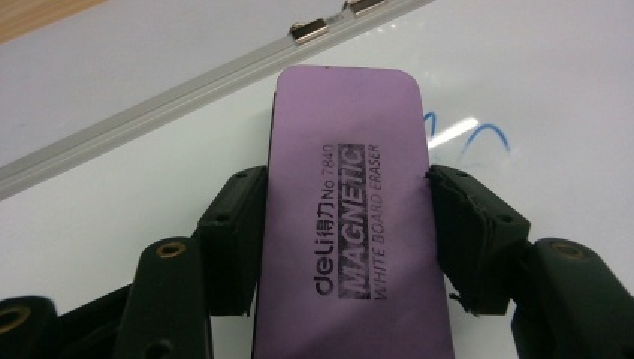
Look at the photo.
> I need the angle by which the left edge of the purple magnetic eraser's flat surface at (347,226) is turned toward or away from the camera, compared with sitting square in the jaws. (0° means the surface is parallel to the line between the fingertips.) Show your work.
Normal (right, down, forward): [0.04, -0.39, -0.92]
Line between the fingertips: [1.00, 0.00, 0.00]
Result: Toward by 2 degrees
